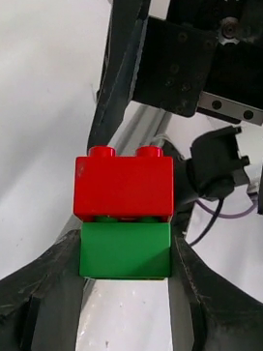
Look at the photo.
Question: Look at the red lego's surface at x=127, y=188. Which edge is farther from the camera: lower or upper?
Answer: upper

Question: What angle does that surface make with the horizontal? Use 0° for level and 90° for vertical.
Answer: 49°

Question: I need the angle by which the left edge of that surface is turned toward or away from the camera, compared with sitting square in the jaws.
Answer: 2° toward

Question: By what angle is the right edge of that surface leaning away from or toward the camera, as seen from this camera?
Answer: 0°

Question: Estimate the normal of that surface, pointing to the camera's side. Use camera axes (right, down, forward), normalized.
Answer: [0.01, -0.23, -0.97]

